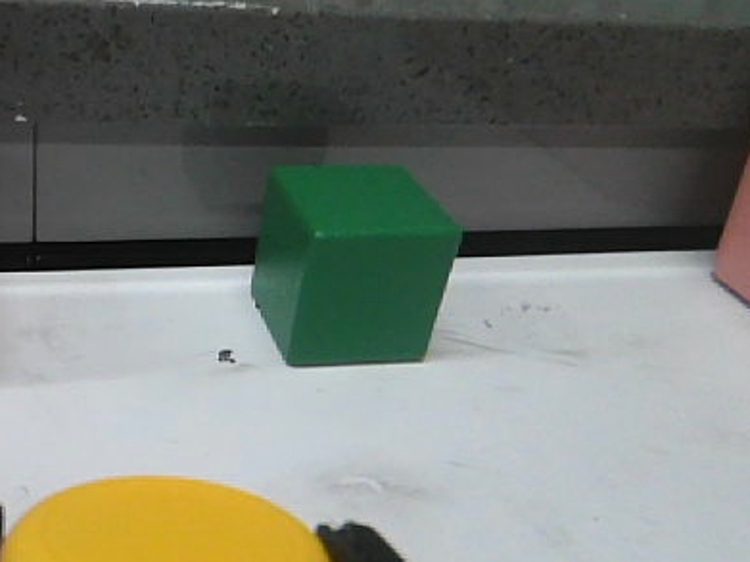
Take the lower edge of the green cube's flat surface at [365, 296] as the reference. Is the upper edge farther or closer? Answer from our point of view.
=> Closer
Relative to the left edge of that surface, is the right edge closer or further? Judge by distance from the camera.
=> Further
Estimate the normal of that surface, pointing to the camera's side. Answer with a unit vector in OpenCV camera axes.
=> (0.34, 0.49, -0.80)
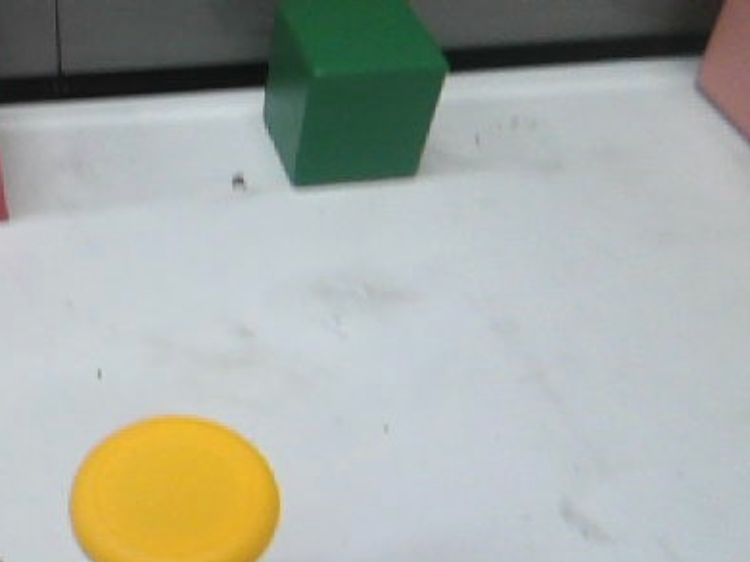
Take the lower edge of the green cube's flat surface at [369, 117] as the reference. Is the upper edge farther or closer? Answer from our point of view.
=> Closer
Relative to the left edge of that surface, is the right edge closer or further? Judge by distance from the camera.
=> Further
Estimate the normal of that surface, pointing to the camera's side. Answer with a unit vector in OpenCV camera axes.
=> (0.29, 0.68, -0.67)
